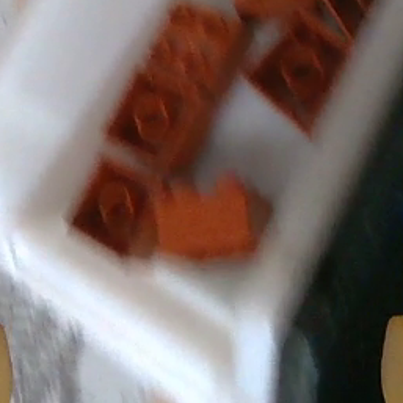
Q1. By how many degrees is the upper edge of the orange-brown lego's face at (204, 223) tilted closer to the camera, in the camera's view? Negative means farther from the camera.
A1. -9

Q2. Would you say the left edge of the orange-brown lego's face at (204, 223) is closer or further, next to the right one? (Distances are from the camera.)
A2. further

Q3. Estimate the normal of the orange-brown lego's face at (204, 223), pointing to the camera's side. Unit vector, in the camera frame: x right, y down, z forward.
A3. (-0.37, -0.18, -0.91)

